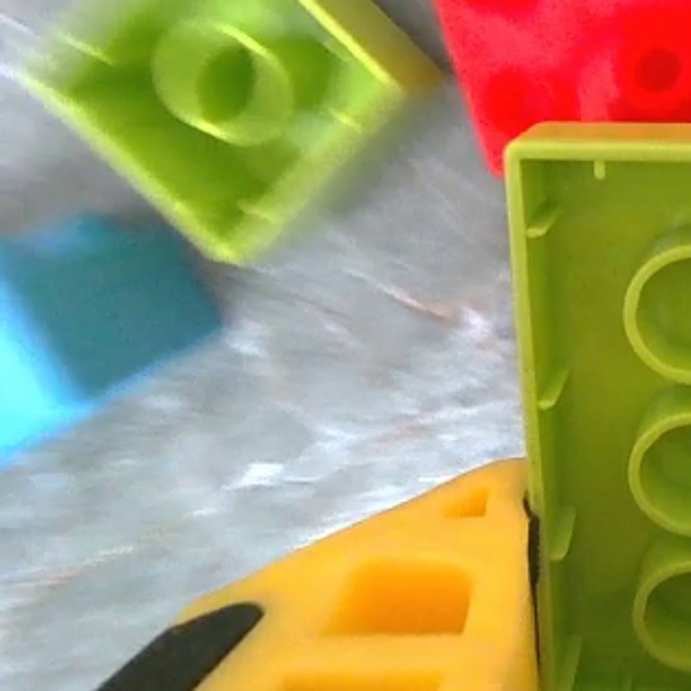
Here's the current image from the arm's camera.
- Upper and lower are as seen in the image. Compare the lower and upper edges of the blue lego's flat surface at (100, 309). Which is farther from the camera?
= Upper.
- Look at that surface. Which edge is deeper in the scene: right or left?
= Right.
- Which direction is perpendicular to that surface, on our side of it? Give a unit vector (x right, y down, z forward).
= x=0.77, y=-0.35, z=-0.53
